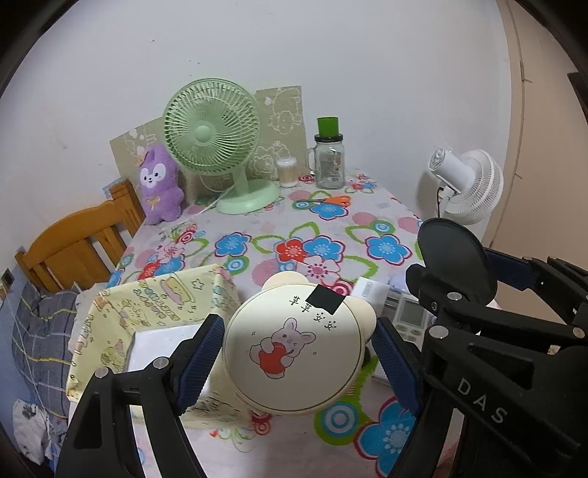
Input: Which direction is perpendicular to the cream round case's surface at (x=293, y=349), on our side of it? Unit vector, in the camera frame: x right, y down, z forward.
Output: x=-0.14, y=-0.71, z=-0.69
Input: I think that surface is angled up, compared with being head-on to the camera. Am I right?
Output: Yep
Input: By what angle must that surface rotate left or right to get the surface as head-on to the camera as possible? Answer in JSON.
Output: {"turn": "right", "degrees": 9}
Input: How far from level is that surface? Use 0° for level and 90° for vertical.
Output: 8 degrees
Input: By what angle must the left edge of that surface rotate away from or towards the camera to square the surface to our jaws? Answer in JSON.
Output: {"turn": "towards", "degrees": 9}
